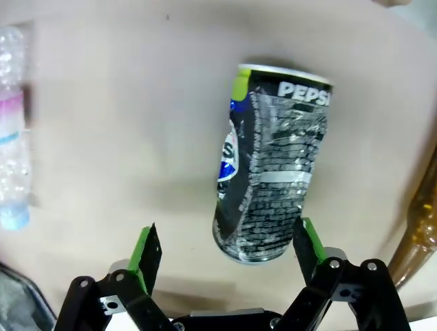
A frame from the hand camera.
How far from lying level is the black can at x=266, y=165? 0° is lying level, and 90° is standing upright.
0 deg.

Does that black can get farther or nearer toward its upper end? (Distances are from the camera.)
Nearer.

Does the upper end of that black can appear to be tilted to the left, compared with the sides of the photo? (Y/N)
N

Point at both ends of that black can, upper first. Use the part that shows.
x=289, y=68 and x=238, y=261

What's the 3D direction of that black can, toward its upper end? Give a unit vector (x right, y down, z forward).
(0.17, -0.90, -0.40)

